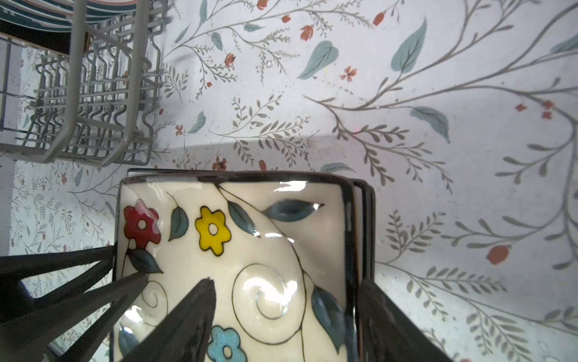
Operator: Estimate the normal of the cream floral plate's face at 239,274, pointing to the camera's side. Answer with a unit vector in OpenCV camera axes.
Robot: x=-0.41, y=0.01, z=-0.91
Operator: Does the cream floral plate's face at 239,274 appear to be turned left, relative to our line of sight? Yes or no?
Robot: yes
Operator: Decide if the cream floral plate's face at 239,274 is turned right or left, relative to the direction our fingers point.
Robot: left
